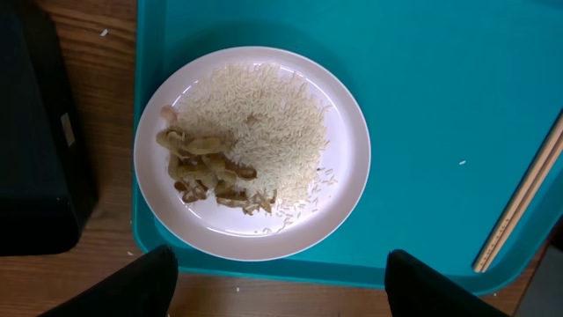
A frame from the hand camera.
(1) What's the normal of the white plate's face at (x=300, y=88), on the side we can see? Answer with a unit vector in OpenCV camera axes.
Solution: x=0.10, y=0.41, z=-0.91
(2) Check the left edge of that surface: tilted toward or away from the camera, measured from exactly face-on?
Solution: Toward.
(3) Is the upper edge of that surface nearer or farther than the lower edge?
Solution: Nearer.
